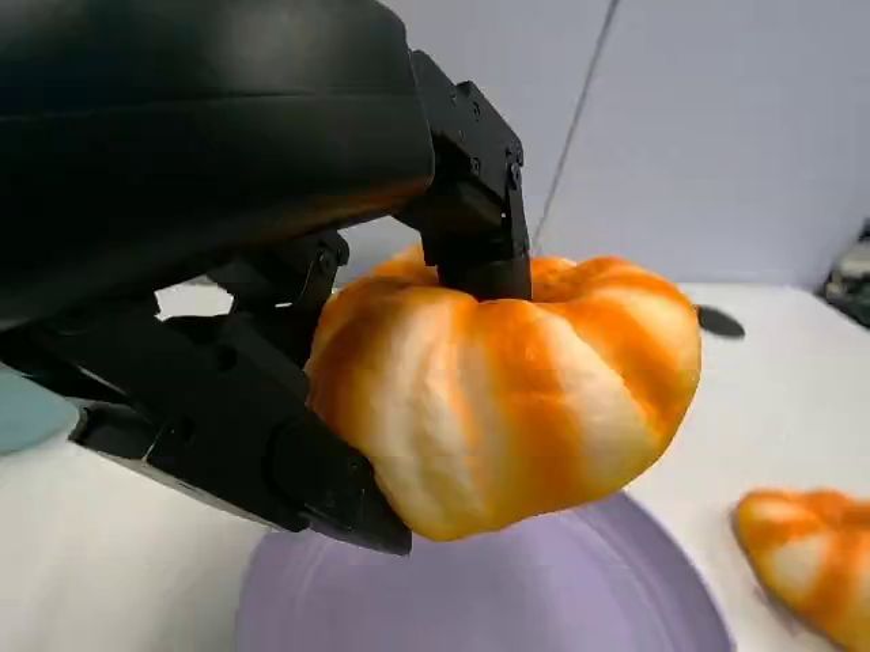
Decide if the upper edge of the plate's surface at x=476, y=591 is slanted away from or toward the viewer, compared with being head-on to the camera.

Away from the viewer.

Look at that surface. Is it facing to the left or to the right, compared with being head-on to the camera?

To the right.

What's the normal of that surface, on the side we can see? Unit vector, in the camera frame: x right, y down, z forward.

(0.16, -0.83, -0.54)

